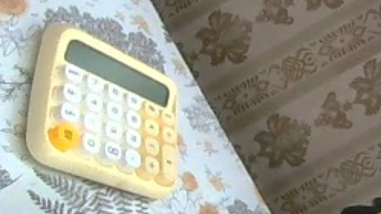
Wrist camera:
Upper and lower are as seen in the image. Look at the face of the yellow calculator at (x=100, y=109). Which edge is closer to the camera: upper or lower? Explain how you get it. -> Normal (right, down, forward): [0.72, -0.45, -0.52]
Result: Lower.
